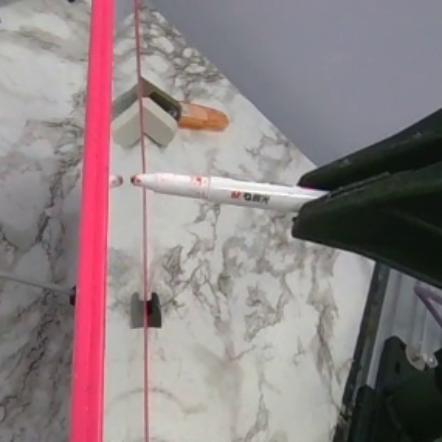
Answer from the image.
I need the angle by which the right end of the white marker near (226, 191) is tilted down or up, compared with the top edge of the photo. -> 7 degrees down
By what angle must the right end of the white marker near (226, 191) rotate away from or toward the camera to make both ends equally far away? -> turn it 7 degrees toward the camera
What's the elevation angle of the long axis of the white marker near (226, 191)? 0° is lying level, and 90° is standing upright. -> 28 degrees
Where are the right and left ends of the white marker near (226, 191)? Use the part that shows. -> (324, 203) and (131, 179)
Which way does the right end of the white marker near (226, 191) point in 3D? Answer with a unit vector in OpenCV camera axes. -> [0.98, 0.14, 0.12]
